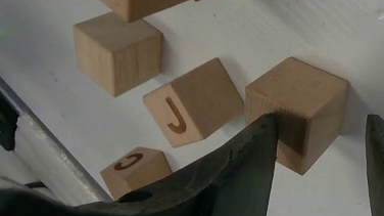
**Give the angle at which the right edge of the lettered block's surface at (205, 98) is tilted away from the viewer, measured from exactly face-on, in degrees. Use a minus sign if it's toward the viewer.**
30

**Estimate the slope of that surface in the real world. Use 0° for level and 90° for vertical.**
89°.

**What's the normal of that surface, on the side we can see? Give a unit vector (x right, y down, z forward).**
(0.46, -0.19, -0.87)

